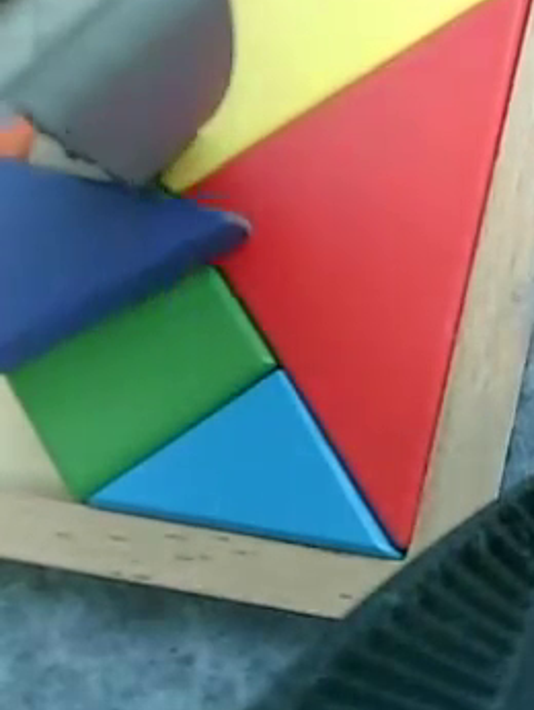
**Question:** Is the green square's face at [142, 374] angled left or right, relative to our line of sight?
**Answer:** Left

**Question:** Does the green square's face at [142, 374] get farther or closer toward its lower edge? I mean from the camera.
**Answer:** Closer

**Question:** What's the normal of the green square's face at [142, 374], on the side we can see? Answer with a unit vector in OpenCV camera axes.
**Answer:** (-0.42, -0.18, -0.89)

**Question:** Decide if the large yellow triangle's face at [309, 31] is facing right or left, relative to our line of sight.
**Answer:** Left

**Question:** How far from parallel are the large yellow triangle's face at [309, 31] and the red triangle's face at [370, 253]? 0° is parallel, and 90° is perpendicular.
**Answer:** 2 degrees

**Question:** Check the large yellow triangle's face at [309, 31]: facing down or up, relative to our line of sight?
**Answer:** Up

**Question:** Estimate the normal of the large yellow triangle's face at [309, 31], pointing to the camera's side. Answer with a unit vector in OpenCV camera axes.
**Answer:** (-0.41, -0.21, -0.89)

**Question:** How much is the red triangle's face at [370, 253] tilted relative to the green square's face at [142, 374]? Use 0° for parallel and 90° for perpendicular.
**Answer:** 1 degree

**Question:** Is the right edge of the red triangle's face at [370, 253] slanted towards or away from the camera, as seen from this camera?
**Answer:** Towards

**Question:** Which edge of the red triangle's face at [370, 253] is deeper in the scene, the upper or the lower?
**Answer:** Upper

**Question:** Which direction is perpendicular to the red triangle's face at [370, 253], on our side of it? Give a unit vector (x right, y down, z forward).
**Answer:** (-0.40, -0.18, -0.90)

